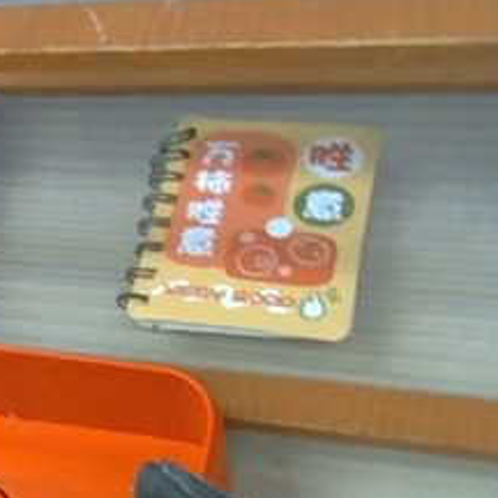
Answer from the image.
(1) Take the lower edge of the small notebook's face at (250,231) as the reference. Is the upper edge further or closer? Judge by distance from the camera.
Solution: Further
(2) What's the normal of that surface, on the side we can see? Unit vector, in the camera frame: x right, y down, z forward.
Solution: x=-0.02, y=-0.63, z=-0.78
